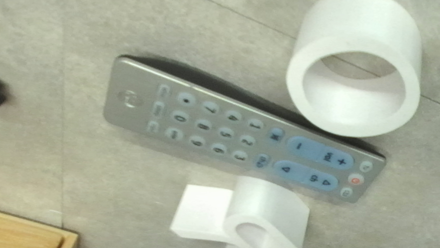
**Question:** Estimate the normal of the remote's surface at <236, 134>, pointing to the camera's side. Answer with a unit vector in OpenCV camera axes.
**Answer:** [-0.19, 0.67, -0.72]

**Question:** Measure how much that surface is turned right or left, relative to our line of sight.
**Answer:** left by 13°

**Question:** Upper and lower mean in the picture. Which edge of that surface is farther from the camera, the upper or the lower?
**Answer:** lower

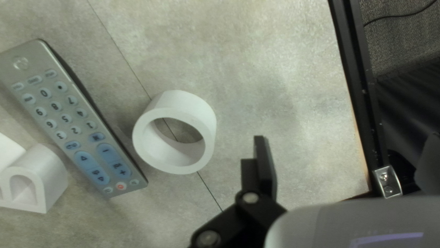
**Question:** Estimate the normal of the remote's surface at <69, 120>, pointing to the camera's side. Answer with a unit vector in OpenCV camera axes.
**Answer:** [0.01, 0.49, -0.87]

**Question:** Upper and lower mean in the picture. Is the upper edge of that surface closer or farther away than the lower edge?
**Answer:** closer

